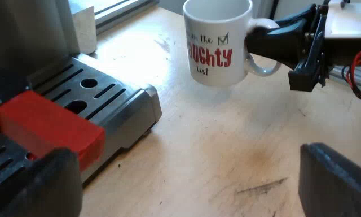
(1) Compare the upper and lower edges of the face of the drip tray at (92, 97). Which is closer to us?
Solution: the lower edge
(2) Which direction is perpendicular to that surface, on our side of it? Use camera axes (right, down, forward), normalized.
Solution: x=0.10, y=-0.76, z=-0.64
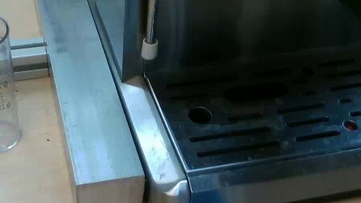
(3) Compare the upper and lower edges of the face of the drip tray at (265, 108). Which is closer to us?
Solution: the lower edge
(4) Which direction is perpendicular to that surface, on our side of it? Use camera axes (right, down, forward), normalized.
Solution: x=0.12, y=-0.73, z=-0.67
